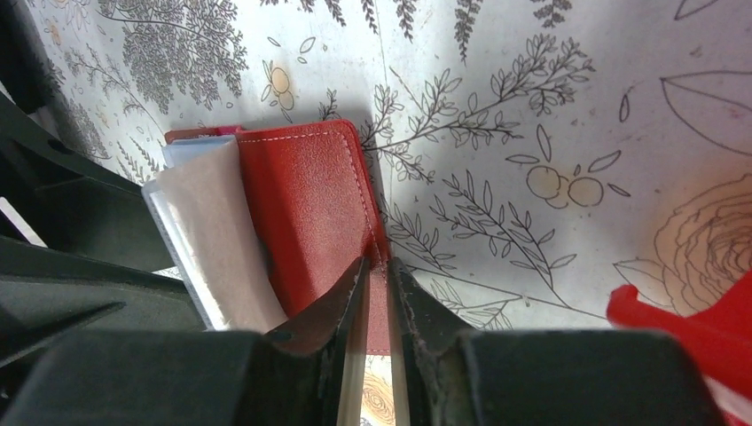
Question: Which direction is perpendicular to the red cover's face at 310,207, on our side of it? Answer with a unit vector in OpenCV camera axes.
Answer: (-0.43, 0.42, -0.80)

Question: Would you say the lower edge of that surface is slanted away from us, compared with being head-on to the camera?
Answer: Yes

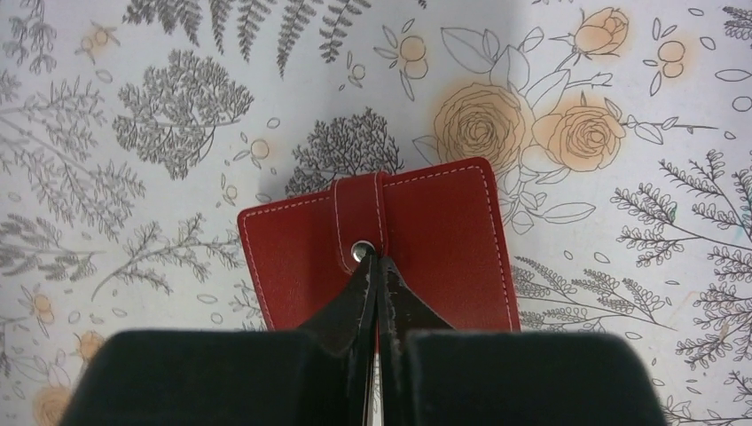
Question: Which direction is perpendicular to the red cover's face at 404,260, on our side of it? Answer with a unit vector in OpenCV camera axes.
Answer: (-0.14, 0.10, -0.99)

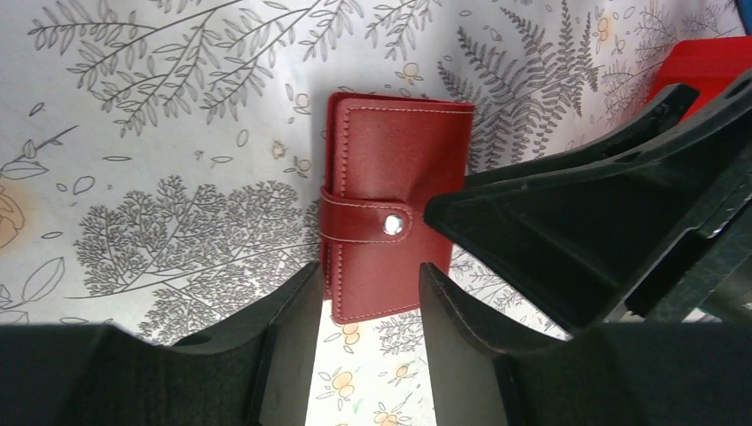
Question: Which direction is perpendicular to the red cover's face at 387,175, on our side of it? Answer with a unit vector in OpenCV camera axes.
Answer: (0.42, 0.32, -0.85)

